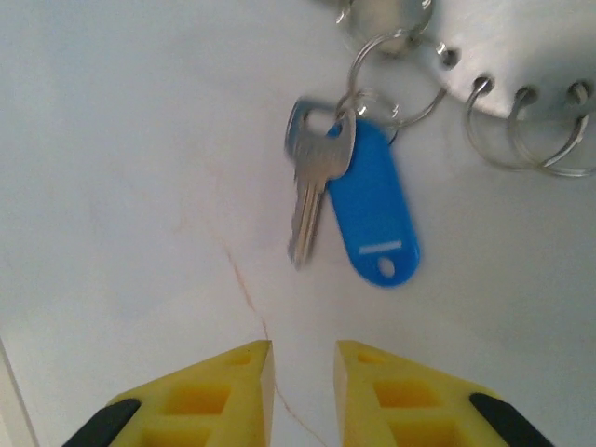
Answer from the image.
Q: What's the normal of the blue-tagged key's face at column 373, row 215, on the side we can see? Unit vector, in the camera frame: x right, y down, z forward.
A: (-0.53, 0.22, -0.82)
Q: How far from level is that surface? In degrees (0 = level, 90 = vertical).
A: 3°
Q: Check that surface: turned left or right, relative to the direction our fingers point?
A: Left
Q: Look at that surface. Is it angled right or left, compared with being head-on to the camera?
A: Left
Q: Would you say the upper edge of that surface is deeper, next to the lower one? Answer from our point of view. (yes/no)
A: No
